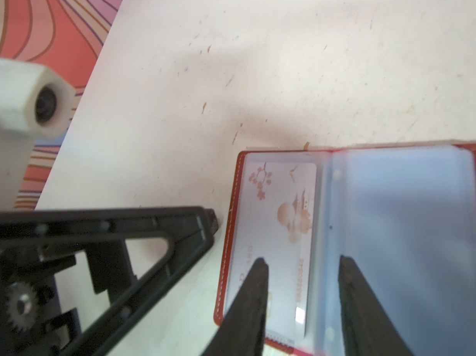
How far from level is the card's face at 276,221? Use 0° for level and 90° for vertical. 3 degrees.
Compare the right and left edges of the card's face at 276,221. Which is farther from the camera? Left.
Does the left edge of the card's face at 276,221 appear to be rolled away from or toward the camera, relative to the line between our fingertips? Away.
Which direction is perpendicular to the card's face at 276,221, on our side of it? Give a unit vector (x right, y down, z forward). x=-0.67, y=-0.12, z=-0.73
